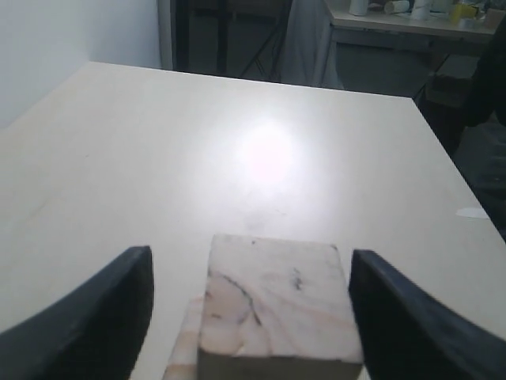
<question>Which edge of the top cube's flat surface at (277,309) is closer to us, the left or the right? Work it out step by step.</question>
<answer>Normal (right, down, forward): x=0.10, y=-0.79, z=-0.60
Result: Left</answer>
